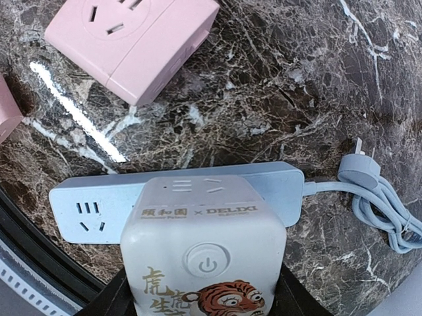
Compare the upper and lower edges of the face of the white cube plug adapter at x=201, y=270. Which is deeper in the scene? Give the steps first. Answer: Normal (right, down, forward): x=0.13, y=0.20, z=-0.97
Result: Lower.
